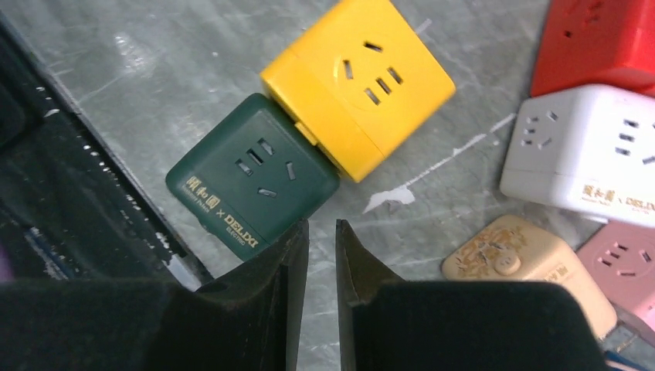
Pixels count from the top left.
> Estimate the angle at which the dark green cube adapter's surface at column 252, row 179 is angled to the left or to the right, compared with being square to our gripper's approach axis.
3 deg right
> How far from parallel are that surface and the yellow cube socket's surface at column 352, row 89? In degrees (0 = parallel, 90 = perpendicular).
7 deg
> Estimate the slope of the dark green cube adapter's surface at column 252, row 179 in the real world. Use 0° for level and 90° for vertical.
2 deg
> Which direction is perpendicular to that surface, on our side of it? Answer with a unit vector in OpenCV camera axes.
x=0.01, y=0.17, z=-0.99
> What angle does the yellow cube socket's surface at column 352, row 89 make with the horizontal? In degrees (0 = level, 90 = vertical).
8 deg
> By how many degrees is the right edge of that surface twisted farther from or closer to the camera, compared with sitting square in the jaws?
5 deg farther
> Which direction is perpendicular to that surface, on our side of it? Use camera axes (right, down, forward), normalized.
x=0.06, y=0.06, z=-1.00
